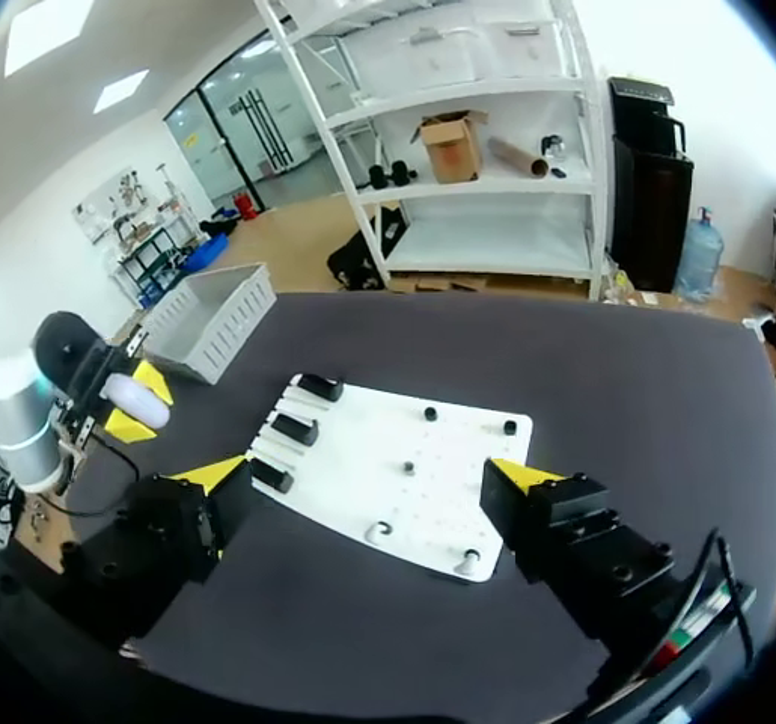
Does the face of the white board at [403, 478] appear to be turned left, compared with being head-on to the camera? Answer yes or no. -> Yes
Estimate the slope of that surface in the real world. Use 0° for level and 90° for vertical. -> 0 degrees
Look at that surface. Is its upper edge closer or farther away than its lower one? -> Farther away
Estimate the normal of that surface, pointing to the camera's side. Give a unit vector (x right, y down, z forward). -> [-0.29, -0.62, -0.73]
